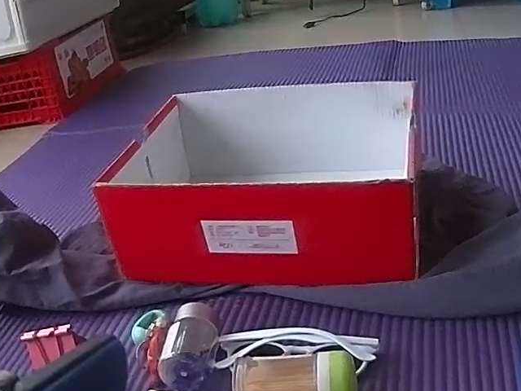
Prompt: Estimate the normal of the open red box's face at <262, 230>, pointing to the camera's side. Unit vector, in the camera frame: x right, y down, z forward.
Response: [-0.23, 0.56, -0.79]

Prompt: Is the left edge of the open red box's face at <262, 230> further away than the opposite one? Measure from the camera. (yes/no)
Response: Yes.

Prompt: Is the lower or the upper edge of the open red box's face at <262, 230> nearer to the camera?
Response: Upper.

